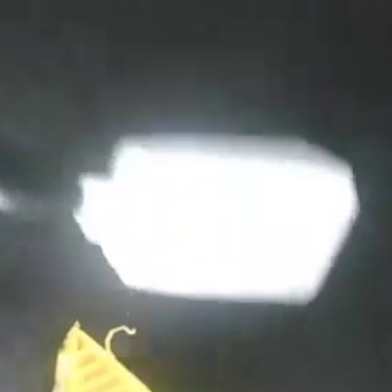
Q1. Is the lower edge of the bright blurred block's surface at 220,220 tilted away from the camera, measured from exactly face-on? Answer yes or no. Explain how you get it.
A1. Normal (right, down, forward): x=0.40, y=0.39, z=-0.83
Result: yes

